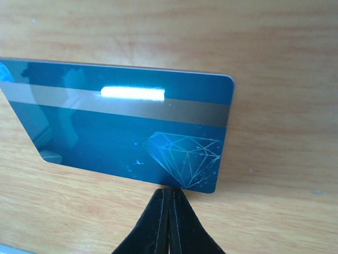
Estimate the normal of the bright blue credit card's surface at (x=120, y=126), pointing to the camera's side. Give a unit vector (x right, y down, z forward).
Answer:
(-0.23, 0.61, -0.76)
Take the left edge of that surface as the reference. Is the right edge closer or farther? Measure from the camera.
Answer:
Closer.
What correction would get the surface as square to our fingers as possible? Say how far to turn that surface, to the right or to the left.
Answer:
Turn it 14 degrees right.
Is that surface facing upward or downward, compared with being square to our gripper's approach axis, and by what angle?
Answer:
13 degrees down.
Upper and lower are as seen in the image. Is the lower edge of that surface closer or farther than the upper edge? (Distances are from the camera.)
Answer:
Farther.
